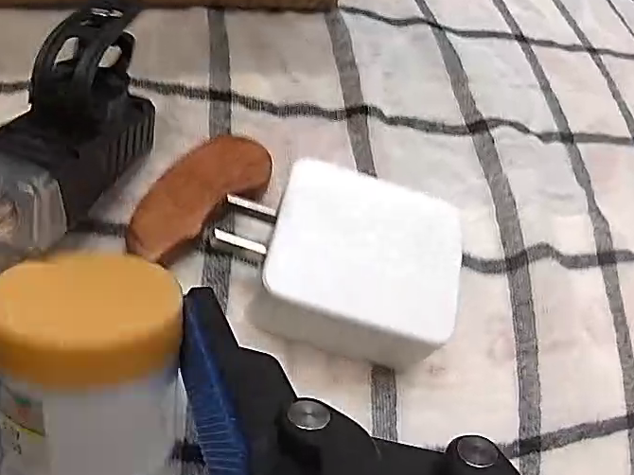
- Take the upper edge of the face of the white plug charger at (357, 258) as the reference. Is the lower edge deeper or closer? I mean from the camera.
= closer
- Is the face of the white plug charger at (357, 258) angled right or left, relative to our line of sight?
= right
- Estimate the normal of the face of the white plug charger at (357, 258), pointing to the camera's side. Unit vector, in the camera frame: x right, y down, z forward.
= x=0.28, y=-0.47, z=-0.84
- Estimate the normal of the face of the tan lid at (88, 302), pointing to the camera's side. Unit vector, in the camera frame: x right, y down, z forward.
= x=0.19, y=-0.81, z=-0.56
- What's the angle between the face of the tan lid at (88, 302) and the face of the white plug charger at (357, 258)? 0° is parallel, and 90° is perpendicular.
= 26°
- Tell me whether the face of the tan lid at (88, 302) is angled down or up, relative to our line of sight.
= up
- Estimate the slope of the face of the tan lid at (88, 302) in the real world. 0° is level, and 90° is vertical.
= 25°
